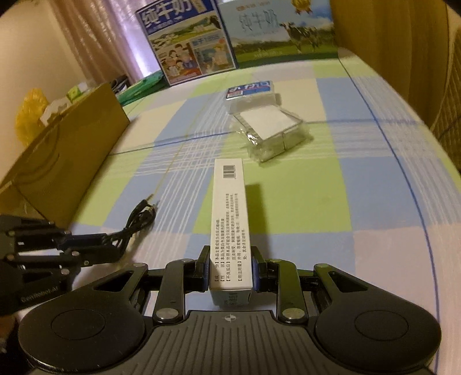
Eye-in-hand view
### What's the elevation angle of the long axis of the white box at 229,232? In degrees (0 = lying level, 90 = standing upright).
4 deg.

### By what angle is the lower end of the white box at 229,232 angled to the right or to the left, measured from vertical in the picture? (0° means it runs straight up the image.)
1 deg to the right.

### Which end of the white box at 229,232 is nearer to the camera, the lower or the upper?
The lower end.

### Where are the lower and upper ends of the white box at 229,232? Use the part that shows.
231,306 and 228,158

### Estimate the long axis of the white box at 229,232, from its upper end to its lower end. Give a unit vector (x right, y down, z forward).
(0.02, 0.67, -0.75)

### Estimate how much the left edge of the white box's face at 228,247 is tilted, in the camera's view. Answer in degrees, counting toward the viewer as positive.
-3

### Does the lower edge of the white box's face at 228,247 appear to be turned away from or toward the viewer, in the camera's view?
Toward the viewer.

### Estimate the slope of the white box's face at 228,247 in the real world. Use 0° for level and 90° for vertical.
16 deg.

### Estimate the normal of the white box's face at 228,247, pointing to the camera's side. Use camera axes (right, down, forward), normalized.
(-0.03, -0.75, -0.66)

